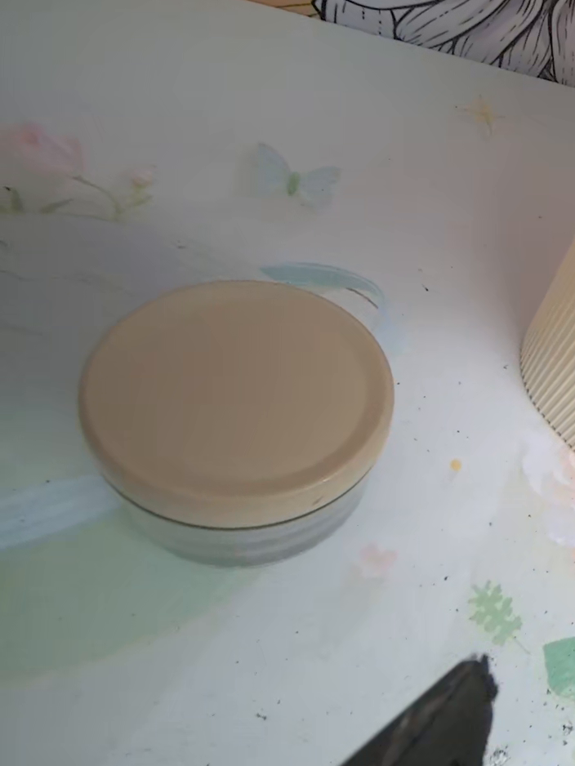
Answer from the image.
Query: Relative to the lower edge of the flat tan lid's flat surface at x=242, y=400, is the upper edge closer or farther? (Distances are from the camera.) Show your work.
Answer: Normal (right, down, forward): [0.02, -0.36, -0.93]
Result: Farther.
